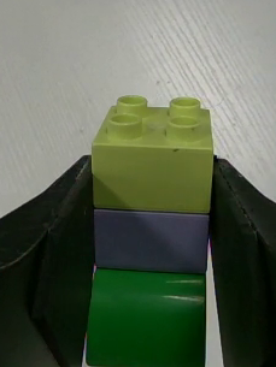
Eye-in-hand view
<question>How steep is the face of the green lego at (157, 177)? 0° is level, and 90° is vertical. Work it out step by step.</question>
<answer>Normal (right, down, forward): (-0.10, 0.46, -0.88)
Up: (-0.04, -0.19, -0.98)
Result: 39 degrees.</answer>
